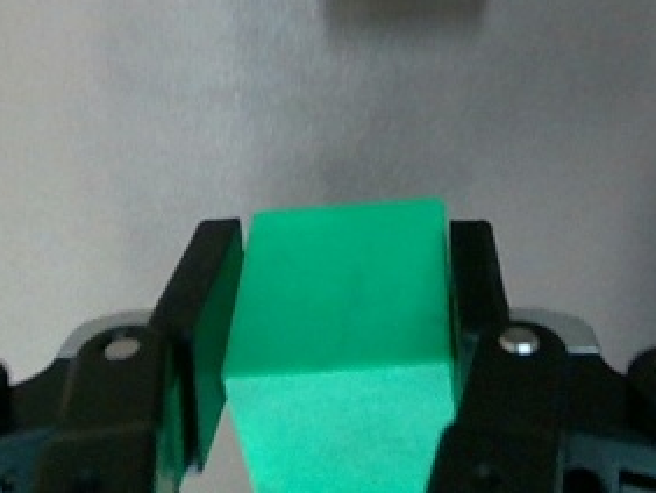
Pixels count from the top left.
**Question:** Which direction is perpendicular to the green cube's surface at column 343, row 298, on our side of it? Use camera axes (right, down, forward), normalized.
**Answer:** x=-0.11, y=-0.69, z=-0.71

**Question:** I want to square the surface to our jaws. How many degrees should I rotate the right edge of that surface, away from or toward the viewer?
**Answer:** turn it away from the viewer by 3 degrees

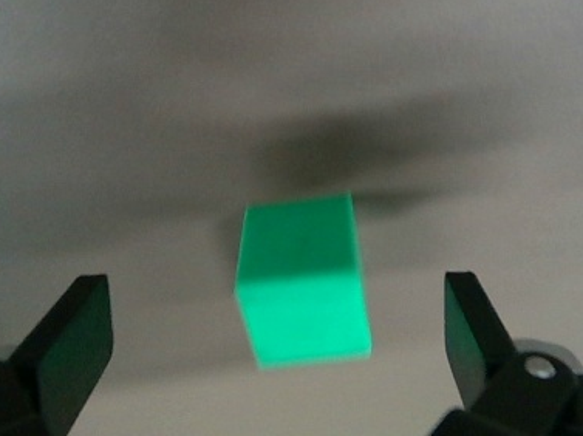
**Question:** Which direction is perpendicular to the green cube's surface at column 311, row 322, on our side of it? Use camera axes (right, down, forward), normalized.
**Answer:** x=-0.07, y=0.58, z=-0.81

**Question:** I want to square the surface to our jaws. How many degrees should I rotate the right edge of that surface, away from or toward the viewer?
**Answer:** turn it away from the viewer by 2 degrees

